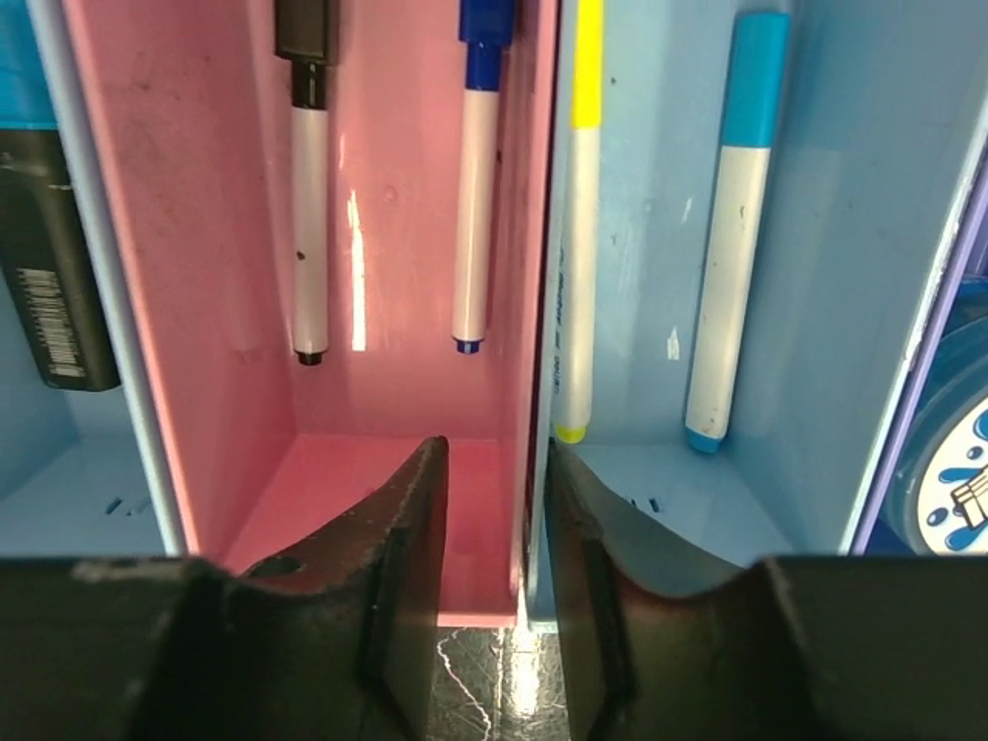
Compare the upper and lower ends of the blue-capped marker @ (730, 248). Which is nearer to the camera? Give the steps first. Ends: upper (762, 12); lower (702, 452)
Axis, lower to upper (right, down, forward): (-0.01, -0.92, -0.39)
Result: Upper.
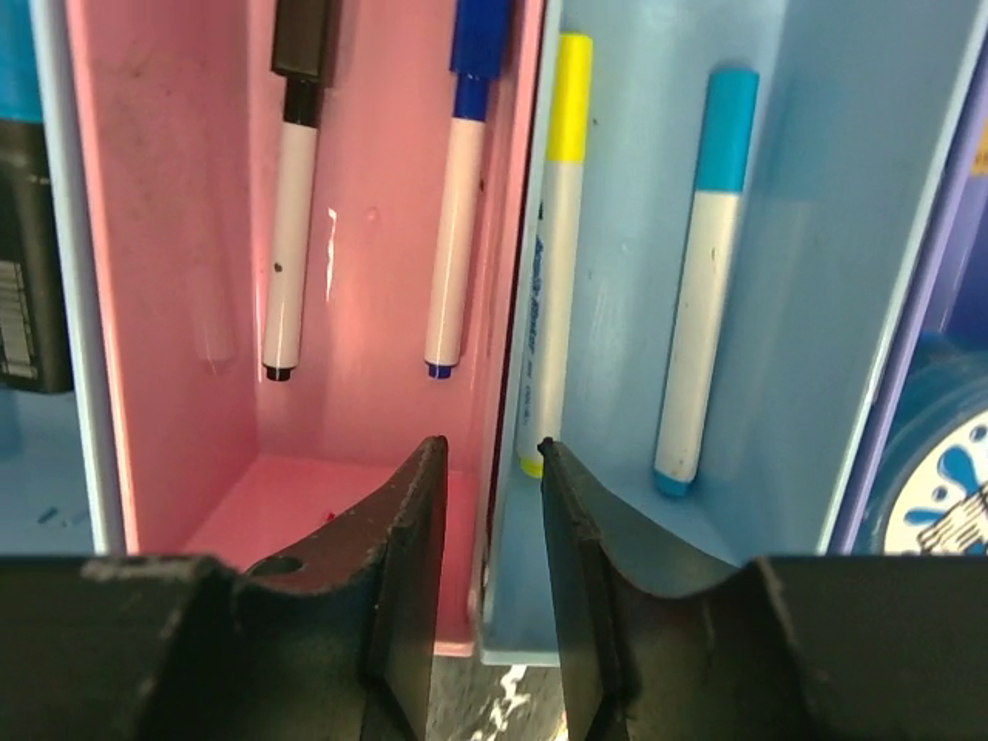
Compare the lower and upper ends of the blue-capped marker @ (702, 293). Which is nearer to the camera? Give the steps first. Ends: upper (734, 68); lower (671, 496)
Axis, lower to upper (right, down, forward): (0.05, -0.96, -0.28)
Result: Upper.
